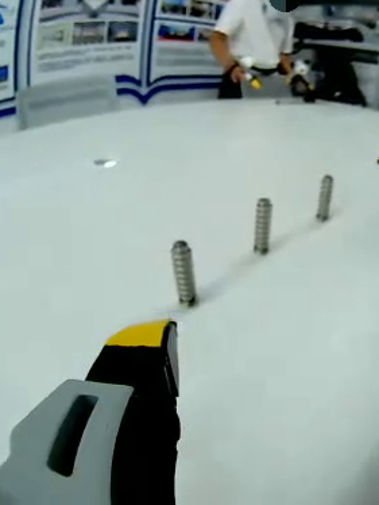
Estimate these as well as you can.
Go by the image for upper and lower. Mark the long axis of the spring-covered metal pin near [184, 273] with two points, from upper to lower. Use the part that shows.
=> [179, 240] and [189, 306]
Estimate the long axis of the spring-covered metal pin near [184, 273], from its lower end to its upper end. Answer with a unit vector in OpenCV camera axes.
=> x=-0.07, y=-0.79, z=-0.61
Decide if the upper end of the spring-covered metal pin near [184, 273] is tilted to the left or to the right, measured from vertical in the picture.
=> left
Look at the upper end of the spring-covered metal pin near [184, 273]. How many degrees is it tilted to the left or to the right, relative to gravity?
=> 0 deg
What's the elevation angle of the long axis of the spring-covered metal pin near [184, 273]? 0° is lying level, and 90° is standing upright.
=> 89 deg
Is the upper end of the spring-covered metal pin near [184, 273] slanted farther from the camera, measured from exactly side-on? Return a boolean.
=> false
